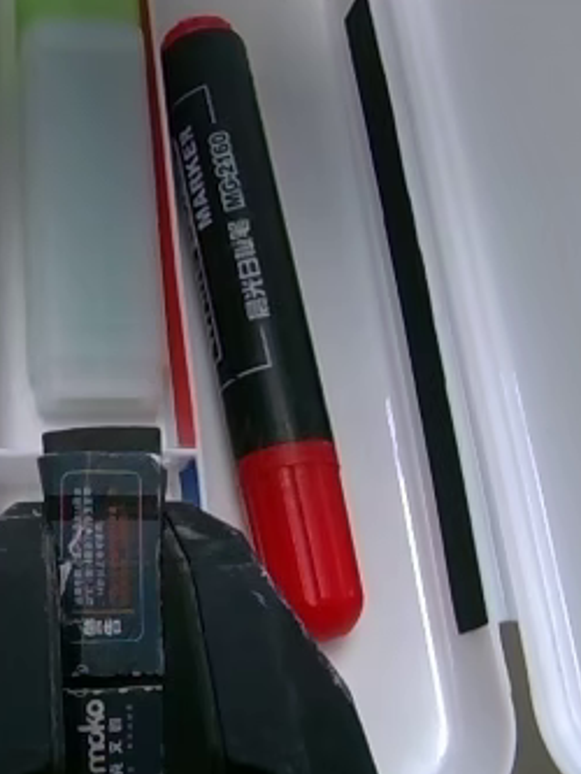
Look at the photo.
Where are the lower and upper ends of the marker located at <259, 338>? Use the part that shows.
<323, 639> and <189, 18>
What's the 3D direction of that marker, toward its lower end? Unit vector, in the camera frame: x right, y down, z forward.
[0.21, 0.93, -0.31]
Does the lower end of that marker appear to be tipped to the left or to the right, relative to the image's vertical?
right
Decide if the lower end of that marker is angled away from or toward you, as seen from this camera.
toward
